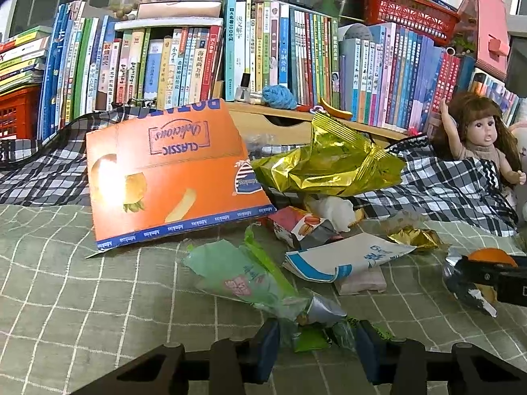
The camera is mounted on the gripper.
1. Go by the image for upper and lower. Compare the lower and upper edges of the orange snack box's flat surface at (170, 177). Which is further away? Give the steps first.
Normal (right, down, forward): (0.38, -0.11, -0.92)
Result: the upper edge
